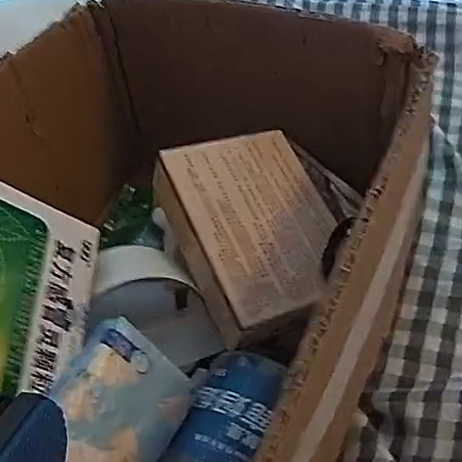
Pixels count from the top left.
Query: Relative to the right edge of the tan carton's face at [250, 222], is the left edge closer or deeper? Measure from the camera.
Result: closer
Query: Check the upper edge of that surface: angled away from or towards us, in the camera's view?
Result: away from us
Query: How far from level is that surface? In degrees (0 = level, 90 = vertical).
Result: 18°
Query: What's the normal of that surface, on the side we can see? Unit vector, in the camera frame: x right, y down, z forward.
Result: [0.20, -0.62, -0.76]
